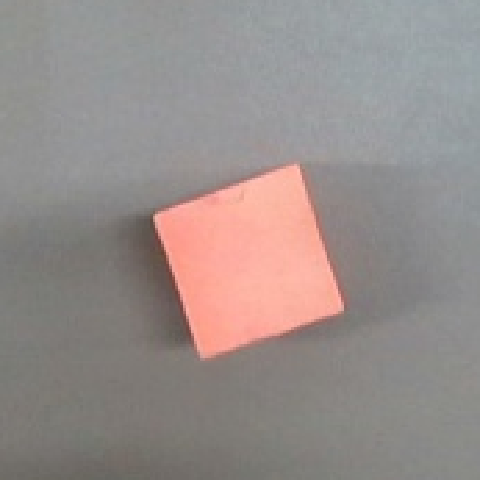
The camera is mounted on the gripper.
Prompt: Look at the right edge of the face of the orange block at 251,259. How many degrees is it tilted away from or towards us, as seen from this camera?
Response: 6 degrees towards us

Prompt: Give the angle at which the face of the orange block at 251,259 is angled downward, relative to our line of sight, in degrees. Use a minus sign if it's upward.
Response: 3

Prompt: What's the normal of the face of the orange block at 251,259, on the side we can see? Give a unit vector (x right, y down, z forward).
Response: (-0.12, 0.04, -0.99)

